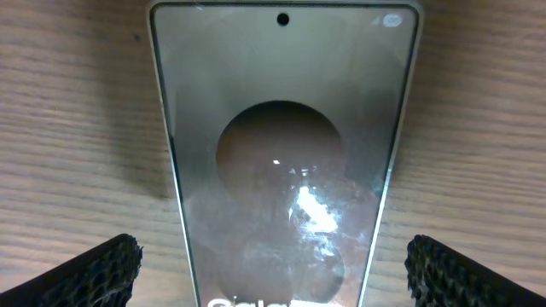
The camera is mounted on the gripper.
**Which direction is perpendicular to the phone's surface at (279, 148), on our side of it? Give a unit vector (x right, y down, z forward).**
(0.00, 0.45, -0.89)

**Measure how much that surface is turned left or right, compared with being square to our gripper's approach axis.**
0 deg

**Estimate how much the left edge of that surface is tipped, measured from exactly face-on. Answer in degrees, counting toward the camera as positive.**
1

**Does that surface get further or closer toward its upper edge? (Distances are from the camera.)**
closer

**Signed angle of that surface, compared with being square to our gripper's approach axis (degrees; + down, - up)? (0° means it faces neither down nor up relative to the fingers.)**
1

